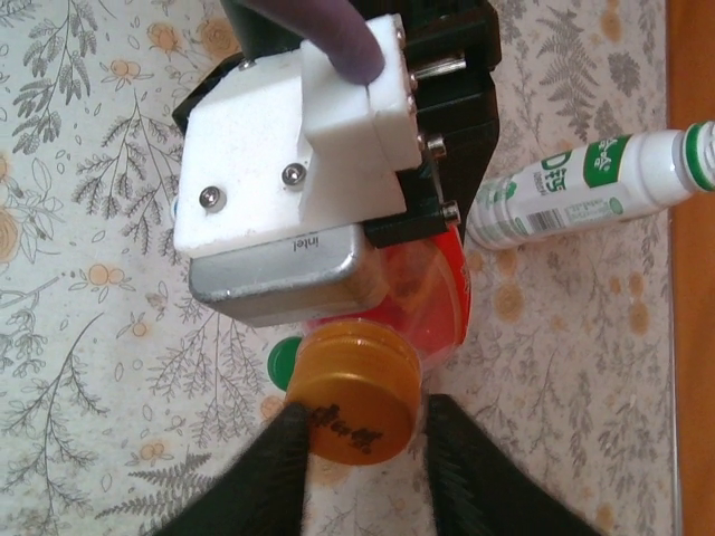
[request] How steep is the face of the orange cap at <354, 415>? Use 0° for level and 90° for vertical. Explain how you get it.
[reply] Normal (right, down, forward): x=-0.09, y=0.42, z=-0.90
Up: x=0.43, y=-0.09, z=-0.90
Result: 43 deg
